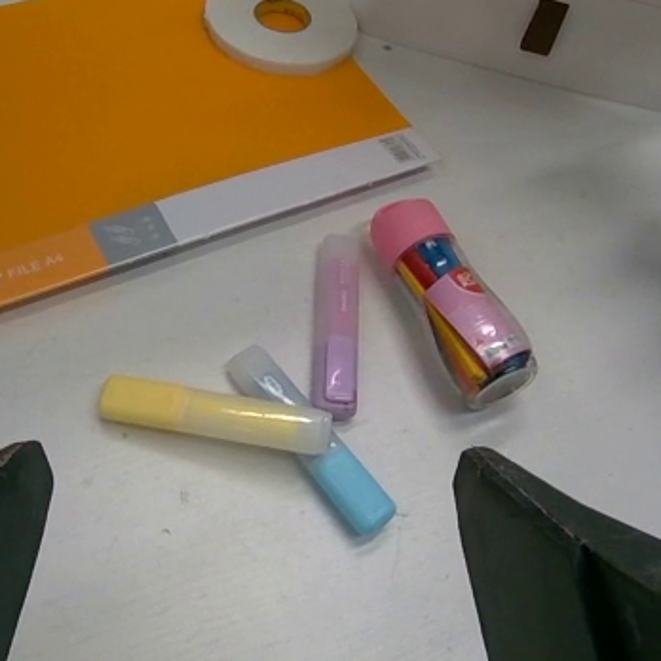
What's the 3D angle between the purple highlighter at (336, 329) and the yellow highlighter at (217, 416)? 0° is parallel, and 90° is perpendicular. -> 83°
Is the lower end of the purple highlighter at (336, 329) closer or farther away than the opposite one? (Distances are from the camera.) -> closer
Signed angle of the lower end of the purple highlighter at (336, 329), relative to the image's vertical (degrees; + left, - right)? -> 2
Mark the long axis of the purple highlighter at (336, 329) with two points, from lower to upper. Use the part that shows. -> (333, 420) and (339, 236)
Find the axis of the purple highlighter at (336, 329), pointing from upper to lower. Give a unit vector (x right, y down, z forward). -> x=-0.03, y=0.83, z=-0.56
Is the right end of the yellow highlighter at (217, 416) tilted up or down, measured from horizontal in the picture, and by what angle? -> 11° down
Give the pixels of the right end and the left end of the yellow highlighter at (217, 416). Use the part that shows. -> (331, 437) and (100, 394)
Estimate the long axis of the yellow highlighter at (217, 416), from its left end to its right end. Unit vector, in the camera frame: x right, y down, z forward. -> x=0.98, y=0.17, z=-0.02
